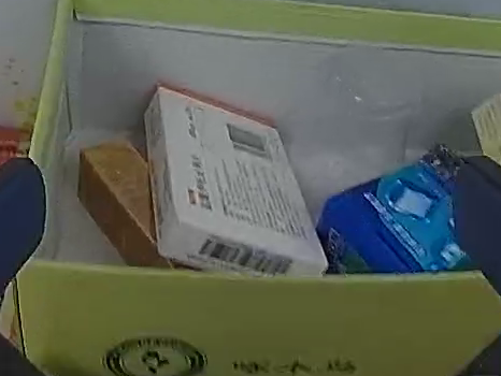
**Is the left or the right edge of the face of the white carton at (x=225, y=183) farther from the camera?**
the right edge

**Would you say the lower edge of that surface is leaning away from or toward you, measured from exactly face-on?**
toward me

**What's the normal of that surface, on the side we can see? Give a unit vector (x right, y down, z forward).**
(0.40, -0.80, -0.44)

